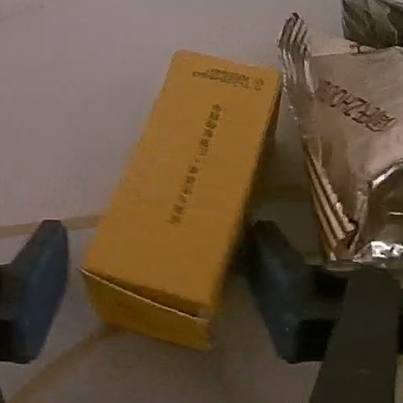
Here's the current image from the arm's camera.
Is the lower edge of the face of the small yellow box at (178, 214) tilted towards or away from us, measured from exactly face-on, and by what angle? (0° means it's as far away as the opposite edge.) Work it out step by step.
Normal (right, down, forward): (0.03, -0.55, -0.84)
Result: 32 degrees towards us
